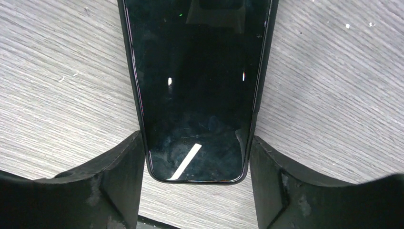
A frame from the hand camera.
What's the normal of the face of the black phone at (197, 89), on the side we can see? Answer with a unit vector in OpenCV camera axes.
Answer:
[-0.02, 0.50, -0.86]
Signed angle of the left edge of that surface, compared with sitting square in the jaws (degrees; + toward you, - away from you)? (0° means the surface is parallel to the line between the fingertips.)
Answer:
-1
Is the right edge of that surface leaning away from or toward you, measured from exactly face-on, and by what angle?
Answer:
toward me by 2 deg
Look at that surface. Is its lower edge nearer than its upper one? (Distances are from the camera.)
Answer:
nope
